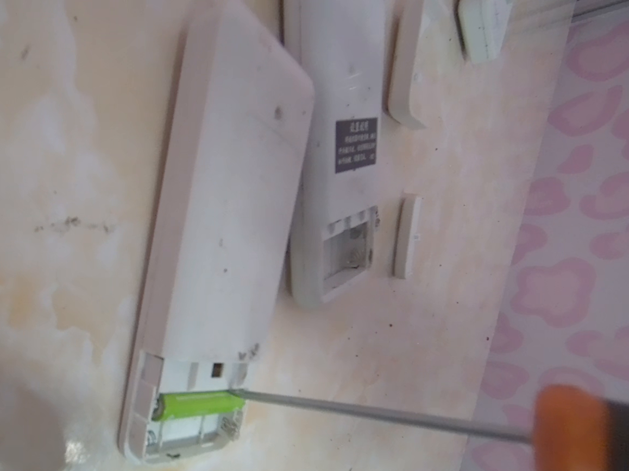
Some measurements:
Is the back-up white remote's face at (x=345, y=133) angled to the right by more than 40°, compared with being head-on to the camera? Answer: yep
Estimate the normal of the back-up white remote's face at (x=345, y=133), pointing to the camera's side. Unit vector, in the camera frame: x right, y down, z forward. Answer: x=0.88, y=0.04, z=-0.48
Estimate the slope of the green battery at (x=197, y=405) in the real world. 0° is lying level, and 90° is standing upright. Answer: 1°
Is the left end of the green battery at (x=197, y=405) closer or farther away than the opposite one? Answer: closer
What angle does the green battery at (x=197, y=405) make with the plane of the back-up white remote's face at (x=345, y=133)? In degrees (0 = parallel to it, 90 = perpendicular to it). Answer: 1°
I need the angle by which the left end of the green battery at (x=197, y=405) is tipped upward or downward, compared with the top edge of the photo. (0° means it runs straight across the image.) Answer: down by 6°
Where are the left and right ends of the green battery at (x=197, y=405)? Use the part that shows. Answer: (x=151, y=410) and (x=245, y=400)
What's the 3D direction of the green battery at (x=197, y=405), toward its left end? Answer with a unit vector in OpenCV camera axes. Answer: x=-0.45, y=-0.22, z=-0.87
